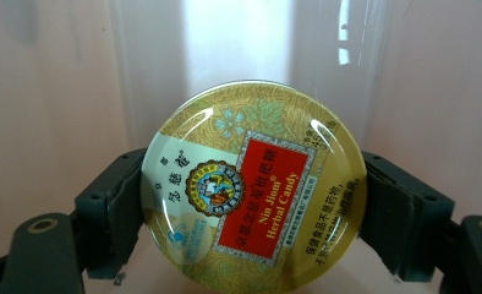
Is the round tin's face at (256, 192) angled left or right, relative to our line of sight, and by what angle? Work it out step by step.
Normal (right, down, forward): (0.03, 0.16, -0.99)
Result: 5° right

